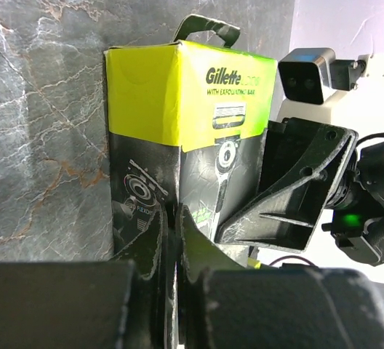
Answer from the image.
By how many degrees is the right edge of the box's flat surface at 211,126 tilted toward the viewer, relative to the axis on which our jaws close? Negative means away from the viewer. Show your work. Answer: Normal (right, down, forward): x=0.76, y=0.27, z=-0.59
Line between the fingertips: x=1.00, y=-0.01, z=0.05
Result: -47
